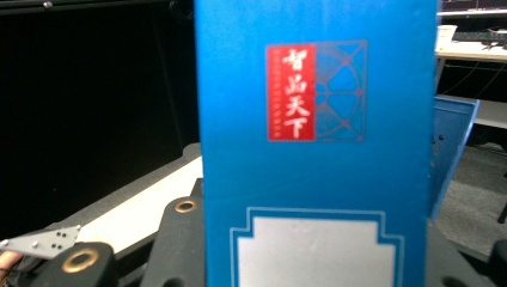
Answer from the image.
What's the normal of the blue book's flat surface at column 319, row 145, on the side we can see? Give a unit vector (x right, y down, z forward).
x=-0.15, y=0.15, z=-0.98
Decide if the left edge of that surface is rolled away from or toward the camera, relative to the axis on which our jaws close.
Away.
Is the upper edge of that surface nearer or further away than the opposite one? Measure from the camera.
Nearer.
